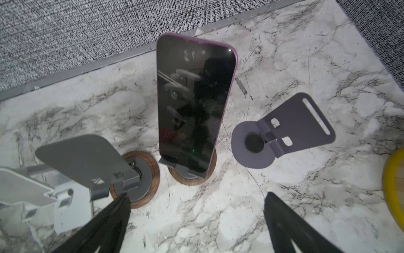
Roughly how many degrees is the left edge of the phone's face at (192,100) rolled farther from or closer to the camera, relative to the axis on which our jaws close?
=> farther by 17°
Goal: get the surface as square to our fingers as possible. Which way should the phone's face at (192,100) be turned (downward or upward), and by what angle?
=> turn it up by 7°
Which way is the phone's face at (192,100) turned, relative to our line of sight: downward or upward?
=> down
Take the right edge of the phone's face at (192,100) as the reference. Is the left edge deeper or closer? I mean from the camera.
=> deeper
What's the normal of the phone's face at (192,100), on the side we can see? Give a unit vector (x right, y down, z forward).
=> x=-0.25, y=0.56, z=-0.79
